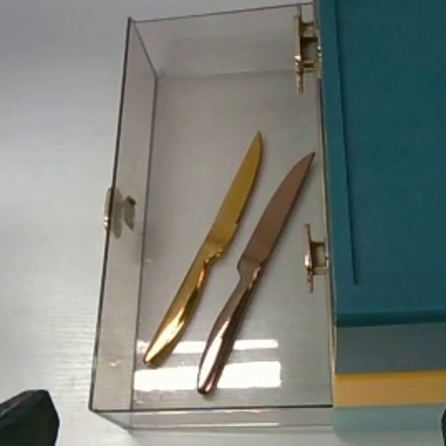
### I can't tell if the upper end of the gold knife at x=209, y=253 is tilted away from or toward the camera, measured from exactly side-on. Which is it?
Away

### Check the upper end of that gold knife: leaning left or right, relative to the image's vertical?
Right

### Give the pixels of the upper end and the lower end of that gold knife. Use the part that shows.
x=267, y=137 and x=152, y=366

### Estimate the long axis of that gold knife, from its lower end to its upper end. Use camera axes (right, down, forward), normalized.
[0.42, -0.83, 0.37]

